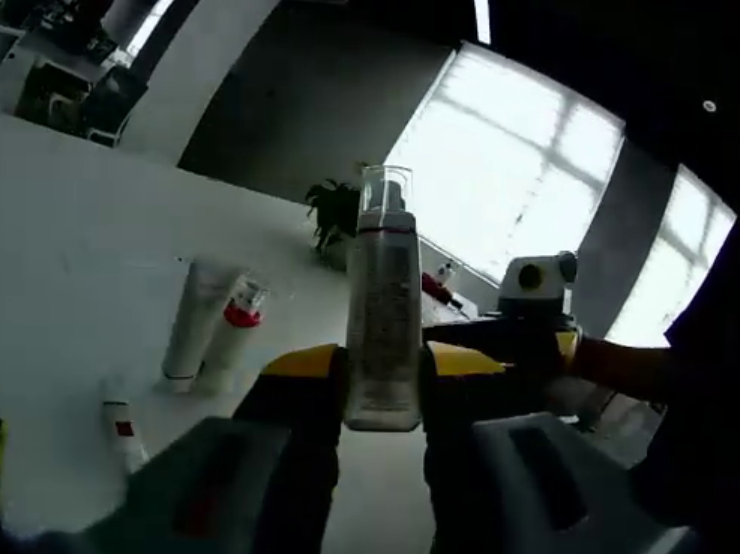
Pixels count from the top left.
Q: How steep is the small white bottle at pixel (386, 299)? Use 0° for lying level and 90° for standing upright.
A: 43 degrees
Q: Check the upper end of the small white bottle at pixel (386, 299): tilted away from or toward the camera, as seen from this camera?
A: away
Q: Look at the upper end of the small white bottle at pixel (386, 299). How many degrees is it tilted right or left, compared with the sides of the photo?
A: 0 degrees
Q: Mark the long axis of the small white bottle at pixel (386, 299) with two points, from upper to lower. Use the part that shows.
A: (384, 167) and (386, 430)
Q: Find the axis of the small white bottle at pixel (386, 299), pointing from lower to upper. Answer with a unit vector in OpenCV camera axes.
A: x=0.01, y=-0.94, z=0.35
